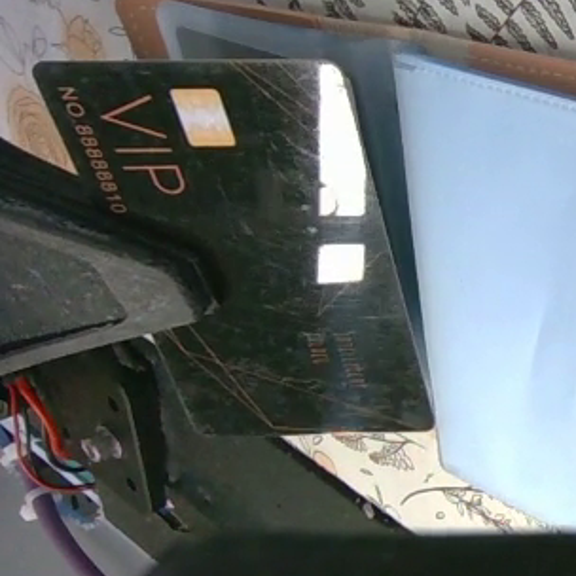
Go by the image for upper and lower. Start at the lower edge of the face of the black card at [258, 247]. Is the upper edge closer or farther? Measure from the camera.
closer
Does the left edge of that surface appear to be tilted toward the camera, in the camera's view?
no
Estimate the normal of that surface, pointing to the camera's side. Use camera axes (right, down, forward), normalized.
[-0.37, 0.46, -0.81]
